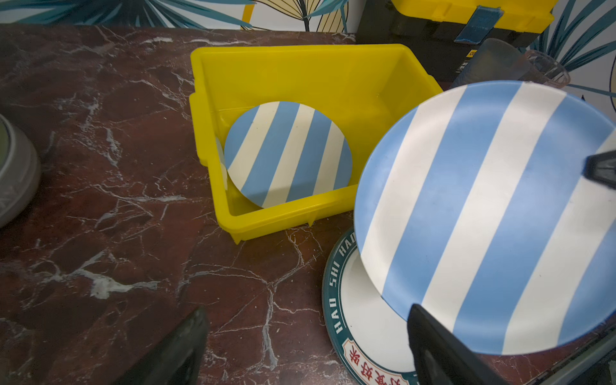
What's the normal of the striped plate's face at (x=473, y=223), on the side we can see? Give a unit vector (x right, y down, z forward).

(-0.24, 0.04, -0.97)

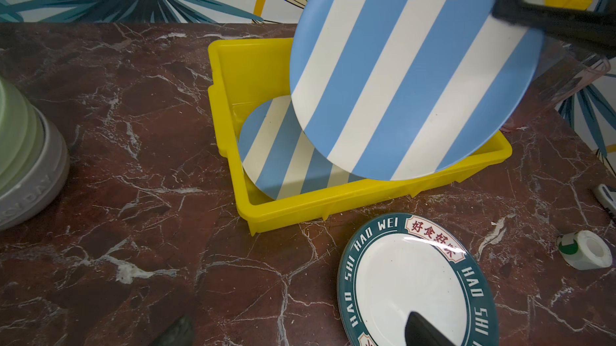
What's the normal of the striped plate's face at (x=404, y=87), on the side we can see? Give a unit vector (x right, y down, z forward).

(-0.31, 0.01, -0.95)

